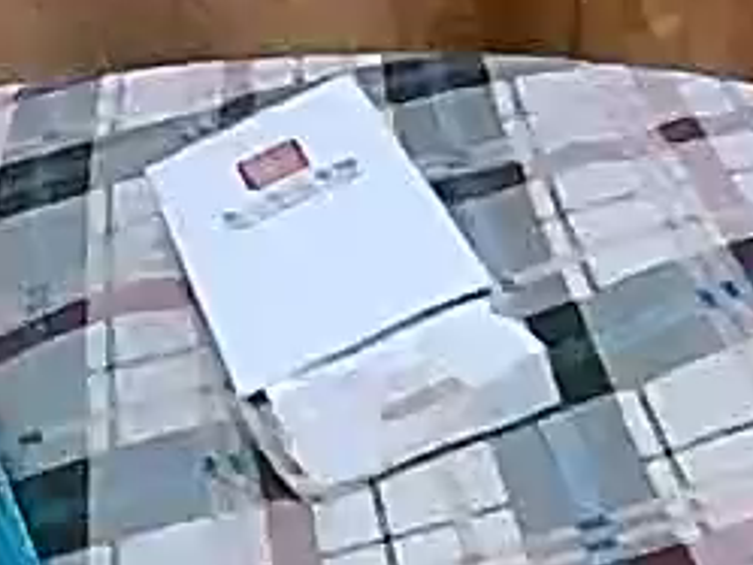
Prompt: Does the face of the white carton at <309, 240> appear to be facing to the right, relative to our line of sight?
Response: No.

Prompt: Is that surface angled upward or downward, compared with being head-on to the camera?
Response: Upward.

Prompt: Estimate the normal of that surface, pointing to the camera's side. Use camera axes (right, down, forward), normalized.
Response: [-0.29, -0.77, -0.57]

